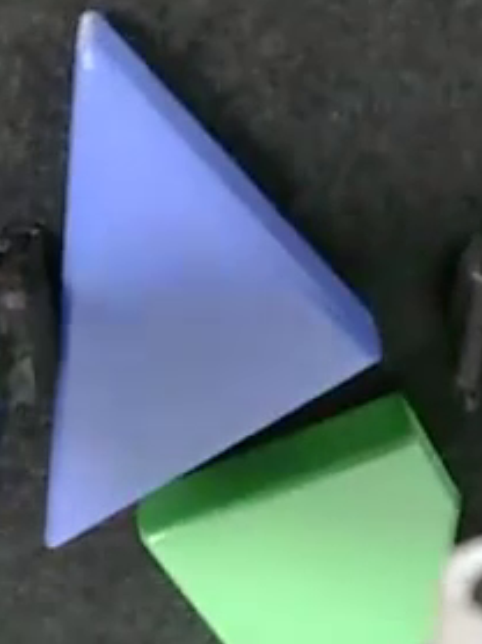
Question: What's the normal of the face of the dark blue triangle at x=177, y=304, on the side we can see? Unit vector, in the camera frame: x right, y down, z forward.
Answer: [-0.07, 0.61, -0.79]

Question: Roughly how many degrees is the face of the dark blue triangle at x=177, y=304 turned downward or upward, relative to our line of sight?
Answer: downward by 37 degrees

